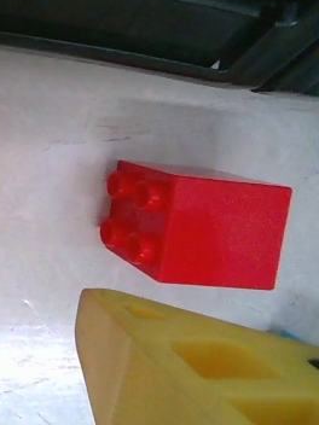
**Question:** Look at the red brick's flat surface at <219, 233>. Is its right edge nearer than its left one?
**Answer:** No.

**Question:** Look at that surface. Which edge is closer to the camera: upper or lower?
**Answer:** The upper edge.

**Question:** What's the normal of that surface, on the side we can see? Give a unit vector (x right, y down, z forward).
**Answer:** [0.53, 0.23, -0.81]

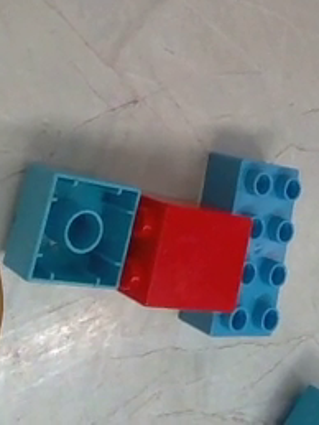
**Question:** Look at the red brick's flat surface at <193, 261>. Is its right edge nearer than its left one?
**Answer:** No.

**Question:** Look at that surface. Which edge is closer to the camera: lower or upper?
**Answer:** The upper edge.

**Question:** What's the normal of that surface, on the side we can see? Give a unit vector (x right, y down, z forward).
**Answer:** [0.57, 0.20, -0.80]

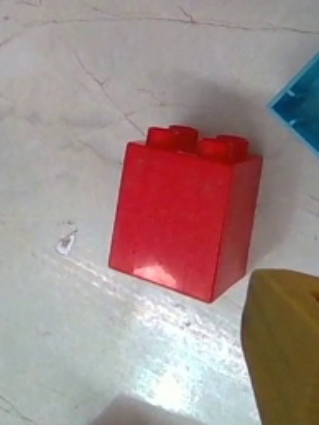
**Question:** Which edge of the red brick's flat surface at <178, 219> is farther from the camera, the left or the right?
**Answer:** The left edge.

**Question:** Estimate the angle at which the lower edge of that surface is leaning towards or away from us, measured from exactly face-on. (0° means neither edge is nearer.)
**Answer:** 10 degrees away from us.

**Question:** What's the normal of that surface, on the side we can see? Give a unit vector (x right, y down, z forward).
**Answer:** [-0.40, 0.15, -0.91]

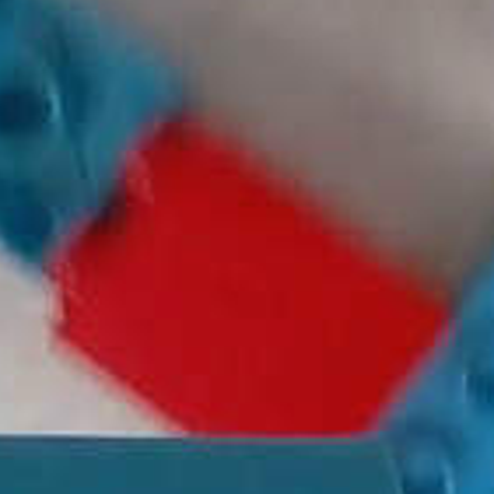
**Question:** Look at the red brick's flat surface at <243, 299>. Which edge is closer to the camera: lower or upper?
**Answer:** The upper edge.

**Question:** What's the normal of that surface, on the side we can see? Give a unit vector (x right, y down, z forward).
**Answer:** [-0.10, 0.14, -0.99]

